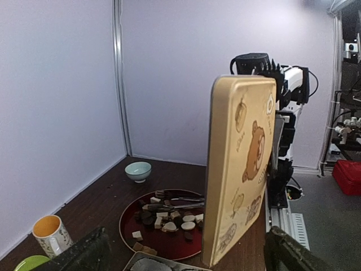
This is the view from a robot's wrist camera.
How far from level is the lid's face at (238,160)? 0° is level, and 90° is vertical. 89°
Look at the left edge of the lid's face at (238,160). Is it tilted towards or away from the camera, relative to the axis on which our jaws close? towards
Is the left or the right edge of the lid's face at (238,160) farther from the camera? right
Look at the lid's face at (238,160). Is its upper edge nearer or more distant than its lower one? nearer
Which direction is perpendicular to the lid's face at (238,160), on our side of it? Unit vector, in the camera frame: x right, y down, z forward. (0.72, 0.21, -0.67)
